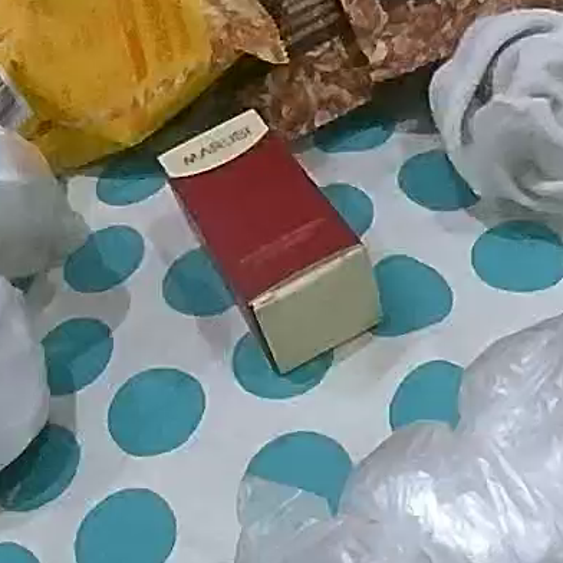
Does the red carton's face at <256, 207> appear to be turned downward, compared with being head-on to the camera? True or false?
False.
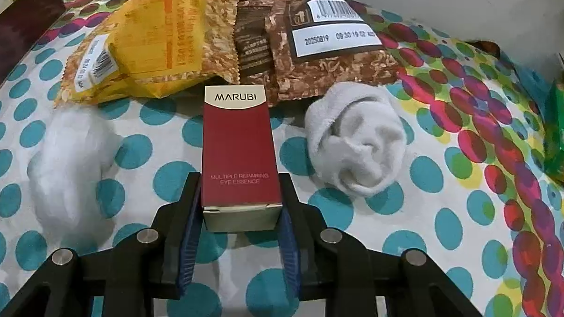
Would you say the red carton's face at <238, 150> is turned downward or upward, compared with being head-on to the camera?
Up.
